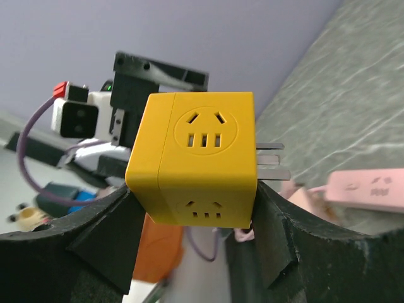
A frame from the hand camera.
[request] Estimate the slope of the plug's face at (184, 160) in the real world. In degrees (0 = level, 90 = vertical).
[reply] 60°
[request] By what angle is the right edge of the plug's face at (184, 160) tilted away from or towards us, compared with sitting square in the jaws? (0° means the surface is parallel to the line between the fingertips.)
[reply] towards us by 3°
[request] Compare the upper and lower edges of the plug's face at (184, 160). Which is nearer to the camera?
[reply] the lower edge
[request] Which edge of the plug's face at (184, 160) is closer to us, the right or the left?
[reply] the right edge
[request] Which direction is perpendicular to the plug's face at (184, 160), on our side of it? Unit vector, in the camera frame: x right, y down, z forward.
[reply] (-0.07, -0.56, -0.82)
